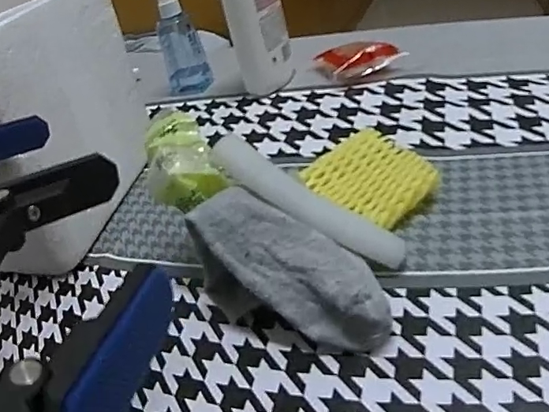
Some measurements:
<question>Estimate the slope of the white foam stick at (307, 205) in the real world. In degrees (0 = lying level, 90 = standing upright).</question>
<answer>38 degrees</answer>
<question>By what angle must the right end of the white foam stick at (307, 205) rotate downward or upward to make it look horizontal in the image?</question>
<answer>turn it 31 degrees up</answer>
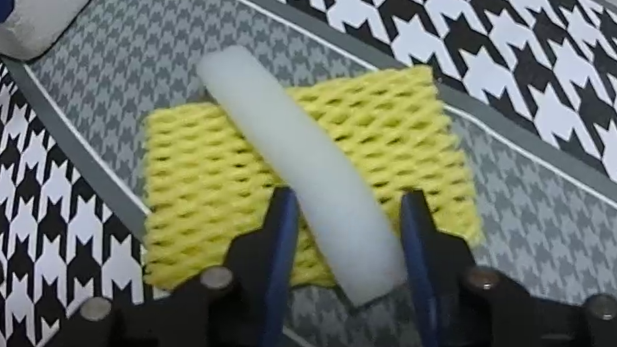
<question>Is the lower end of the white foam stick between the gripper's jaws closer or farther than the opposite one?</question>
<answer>closer</answer>
